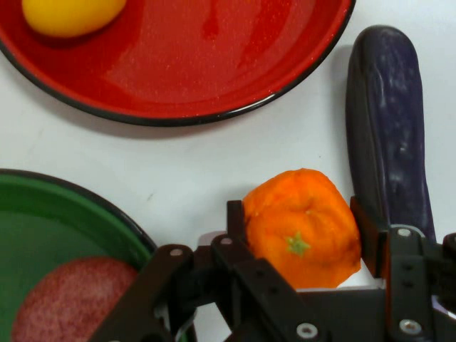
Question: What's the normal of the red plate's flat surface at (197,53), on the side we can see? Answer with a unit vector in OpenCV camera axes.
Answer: (0.04, -0.32, -0.95)

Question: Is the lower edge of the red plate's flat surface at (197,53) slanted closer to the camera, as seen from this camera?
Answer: yes

